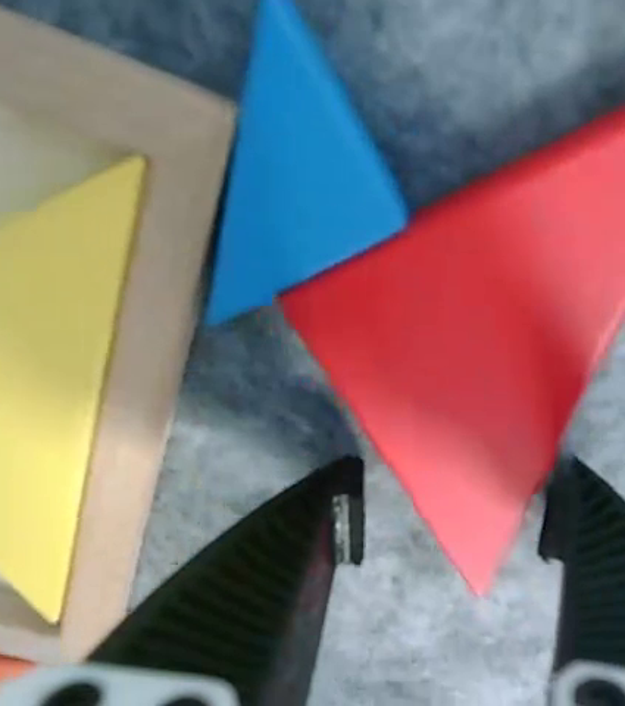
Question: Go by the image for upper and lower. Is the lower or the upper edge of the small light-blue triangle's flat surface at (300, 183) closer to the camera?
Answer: Upper.

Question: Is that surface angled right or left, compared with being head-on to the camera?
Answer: Left.

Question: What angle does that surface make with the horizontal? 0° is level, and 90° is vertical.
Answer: 9 degrees.

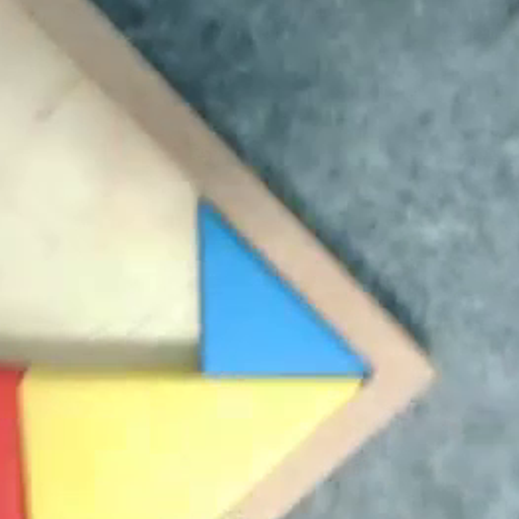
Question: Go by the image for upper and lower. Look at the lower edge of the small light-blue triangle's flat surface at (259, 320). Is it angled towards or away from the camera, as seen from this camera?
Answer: Away.

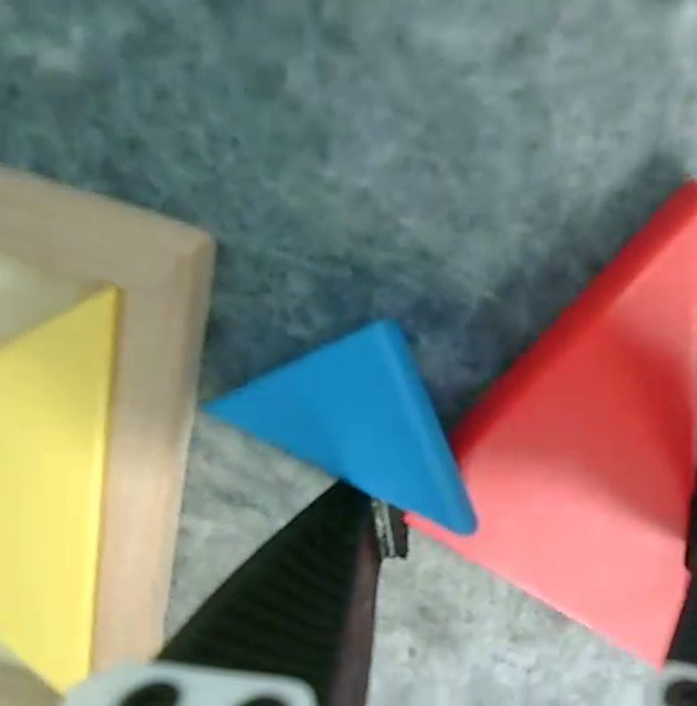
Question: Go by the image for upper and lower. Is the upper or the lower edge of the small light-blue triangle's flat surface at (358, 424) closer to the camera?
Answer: Upper.

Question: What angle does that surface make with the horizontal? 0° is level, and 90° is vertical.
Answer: 10 degrees.

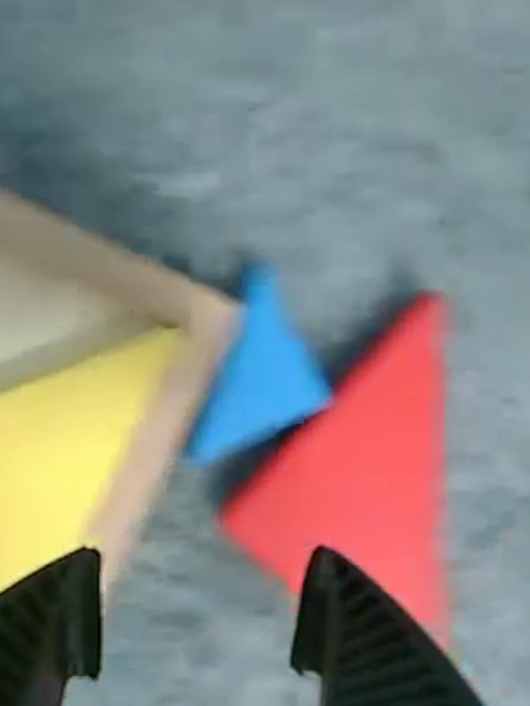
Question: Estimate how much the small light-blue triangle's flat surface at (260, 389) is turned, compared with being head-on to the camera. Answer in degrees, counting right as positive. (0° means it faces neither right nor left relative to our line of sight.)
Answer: 3

